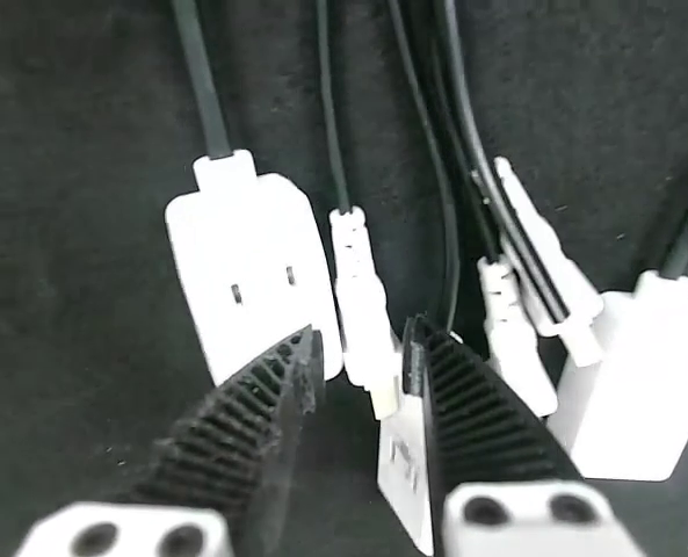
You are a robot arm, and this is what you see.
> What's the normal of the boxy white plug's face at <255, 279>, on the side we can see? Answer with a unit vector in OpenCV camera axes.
x=0.10, y=0.36, z=-0.93
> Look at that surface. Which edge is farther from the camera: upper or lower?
Lower.
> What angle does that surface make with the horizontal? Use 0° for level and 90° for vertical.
9°.
